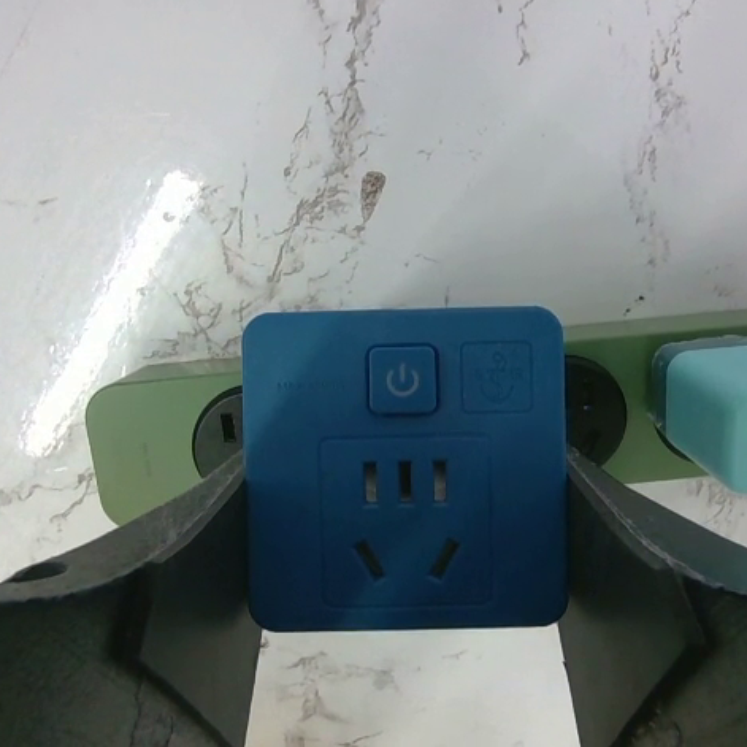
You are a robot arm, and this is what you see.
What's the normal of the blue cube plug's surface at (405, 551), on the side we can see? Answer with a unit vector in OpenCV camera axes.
x=-0.08, y=0.03, z=-1.00
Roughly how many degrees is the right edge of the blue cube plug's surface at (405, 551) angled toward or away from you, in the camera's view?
2 deg toward
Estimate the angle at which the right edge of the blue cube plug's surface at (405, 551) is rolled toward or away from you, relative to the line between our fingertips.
1 deg toward
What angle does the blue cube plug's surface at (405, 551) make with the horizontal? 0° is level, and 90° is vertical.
9 deg
